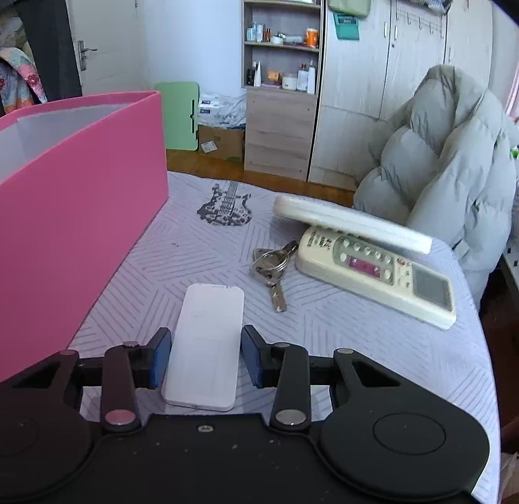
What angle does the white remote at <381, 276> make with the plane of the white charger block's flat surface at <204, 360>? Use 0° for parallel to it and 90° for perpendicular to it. 1 deg
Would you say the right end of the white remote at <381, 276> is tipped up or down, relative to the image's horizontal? down
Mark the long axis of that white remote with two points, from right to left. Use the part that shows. <458, 313> and <300, 242>
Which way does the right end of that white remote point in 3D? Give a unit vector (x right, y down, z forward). x=0.91, y=0.35, z=-0.21
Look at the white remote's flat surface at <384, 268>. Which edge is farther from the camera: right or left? right
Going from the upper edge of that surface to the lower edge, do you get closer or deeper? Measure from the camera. closer
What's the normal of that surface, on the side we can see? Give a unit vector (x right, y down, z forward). x=0.12, y=-0.72, z=-0.68
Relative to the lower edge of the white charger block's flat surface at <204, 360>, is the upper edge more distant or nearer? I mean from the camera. more distant
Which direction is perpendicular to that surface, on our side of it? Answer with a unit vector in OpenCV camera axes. x=0.10, y=-0.72, z=-0.69
